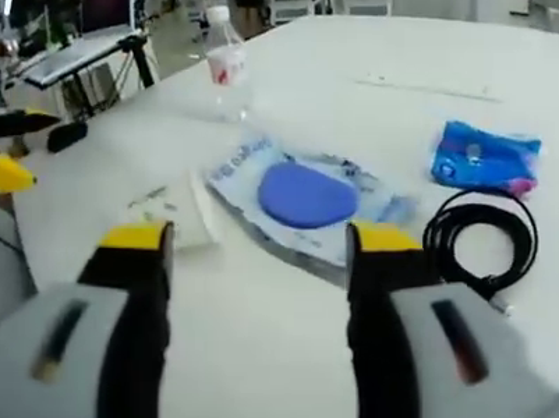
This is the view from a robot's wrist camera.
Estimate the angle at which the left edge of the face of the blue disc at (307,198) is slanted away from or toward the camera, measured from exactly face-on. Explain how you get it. Normal (right, down, forward): (-0.12, -0.68, -0.72)
Result: 6 degrees away
